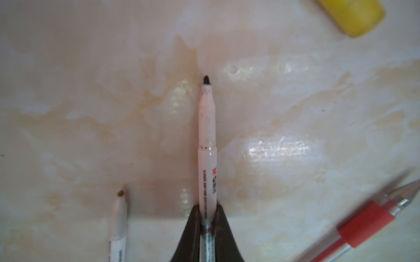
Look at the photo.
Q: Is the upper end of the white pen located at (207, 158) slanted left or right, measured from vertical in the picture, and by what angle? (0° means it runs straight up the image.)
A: 0°
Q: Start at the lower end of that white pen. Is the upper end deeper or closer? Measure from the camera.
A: closer
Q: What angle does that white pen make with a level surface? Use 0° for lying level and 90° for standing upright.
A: 6°
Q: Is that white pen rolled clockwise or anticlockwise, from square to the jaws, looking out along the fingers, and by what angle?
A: 0°
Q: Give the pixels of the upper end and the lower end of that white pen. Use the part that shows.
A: (206, 75) and (208, 261)
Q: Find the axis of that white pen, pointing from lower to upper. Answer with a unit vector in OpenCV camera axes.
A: (0.00, -0.97, -0.24)
